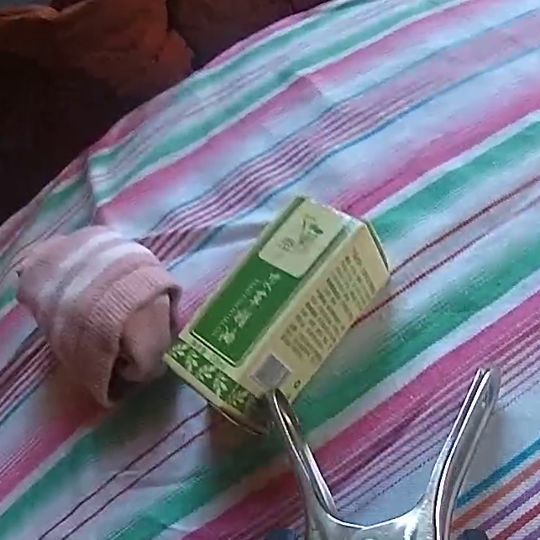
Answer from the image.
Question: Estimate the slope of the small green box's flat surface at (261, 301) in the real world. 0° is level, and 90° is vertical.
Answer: 2°

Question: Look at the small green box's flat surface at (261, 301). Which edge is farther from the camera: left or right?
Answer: left

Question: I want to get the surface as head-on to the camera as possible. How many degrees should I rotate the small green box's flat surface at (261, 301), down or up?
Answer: turn it down by 33°

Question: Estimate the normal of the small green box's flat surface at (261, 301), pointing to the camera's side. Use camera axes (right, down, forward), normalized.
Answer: (-0.38, -0.55, -0.75)

